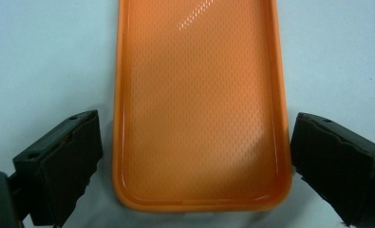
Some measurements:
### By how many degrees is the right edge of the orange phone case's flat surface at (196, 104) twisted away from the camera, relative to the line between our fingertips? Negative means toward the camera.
0

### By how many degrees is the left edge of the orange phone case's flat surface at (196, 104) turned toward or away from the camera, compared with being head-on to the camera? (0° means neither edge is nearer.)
Toward by 6°

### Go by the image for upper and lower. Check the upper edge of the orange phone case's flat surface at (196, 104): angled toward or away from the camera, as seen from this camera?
Away

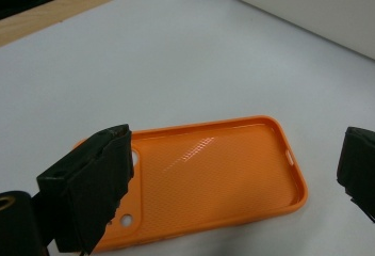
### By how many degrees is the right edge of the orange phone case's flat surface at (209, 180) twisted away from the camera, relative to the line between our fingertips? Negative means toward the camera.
2

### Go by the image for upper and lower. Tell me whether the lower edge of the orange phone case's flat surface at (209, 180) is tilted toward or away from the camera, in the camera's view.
Toward

